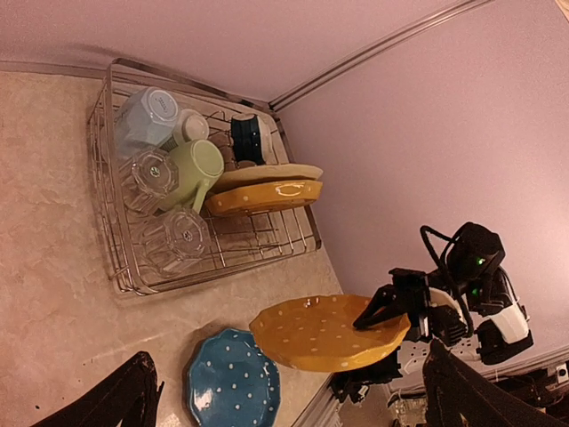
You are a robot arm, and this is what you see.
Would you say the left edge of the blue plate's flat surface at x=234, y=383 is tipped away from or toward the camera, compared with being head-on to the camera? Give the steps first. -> Normal (right, down, forward): x=0.79, y=-0.33, z=-0.51
Result: toward
